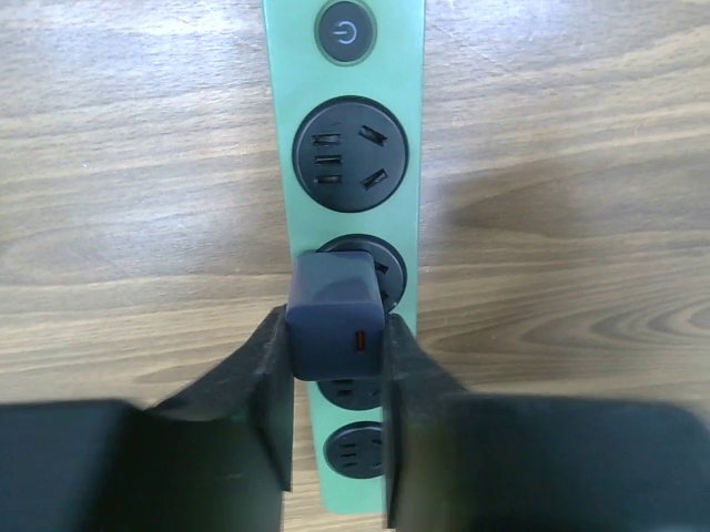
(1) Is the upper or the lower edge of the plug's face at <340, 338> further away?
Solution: Lower.
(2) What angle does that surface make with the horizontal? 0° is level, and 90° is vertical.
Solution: 3 degrees.
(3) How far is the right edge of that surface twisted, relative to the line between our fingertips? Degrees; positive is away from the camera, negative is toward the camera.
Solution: 3
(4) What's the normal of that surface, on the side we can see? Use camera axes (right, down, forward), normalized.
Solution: [0.04, 0.41, -0.91]
